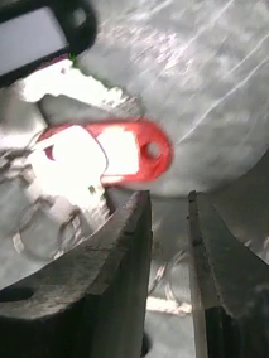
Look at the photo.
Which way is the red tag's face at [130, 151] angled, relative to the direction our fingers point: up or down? up
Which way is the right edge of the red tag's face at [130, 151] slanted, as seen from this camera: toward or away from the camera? toward the camera
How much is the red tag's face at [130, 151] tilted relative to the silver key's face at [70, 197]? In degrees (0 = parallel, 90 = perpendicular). 16 deg
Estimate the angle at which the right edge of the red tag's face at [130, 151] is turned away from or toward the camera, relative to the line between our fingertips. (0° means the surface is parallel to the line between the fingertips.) toward the camera by 14 deg
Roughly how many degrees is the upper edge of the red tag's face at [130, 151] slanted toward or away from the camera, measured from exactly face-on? toward the camera by 18 deg
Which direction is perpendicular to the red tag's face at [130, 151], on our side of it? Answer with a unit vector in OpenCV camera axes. (-0.34, 0.34, -0.87)
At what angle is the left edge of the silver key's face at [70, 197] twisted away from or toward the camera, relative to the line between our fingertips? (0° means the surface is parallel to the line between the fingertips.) away from the camera by 17 deg
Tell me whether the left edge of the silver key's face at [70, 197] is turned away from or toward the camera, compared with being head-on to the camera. away from the camera
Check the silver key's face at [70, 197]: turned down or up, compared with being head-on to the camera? down
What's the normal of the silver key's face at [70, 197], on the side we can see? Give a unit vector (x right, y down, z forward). (-0.38, 0.58, -0.72)
